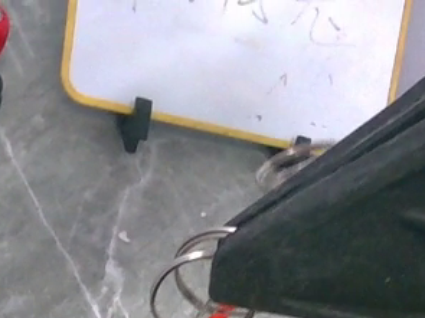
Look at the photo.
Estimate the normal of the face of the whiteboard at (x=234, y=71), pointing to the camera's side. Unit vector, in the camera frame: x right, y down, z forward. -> x=0.44, y=-0.15, z=-0.89
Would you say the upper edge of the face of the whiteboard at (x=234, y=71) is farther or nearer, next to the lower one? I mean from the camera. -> Farther.
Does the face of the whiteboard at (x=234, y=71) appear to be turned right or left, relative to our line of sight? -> Right.
